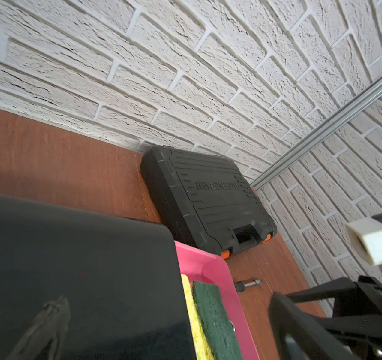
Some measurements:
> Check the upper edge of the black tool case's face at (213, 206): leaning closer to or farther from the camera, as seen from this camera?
Farther
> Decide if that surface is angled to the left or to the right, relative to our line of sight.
Right
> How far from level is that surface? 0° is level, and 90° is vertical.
2°
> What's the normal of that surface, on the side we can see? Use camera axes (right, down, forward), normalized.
[0.61, -0.60, -0.52]
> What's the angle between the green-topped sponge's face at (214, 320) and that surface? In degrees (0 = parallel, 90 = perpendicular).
8°
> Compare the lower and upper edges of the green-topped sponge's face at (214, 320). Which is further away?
Upper
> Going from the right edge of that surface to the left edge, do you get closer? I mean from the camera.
Yes
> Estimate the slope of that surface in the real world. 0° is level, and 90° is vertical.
6°
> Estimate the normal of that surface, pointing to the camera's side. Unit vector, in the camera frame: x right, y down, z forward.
[0.67, -0.63, -0.39]
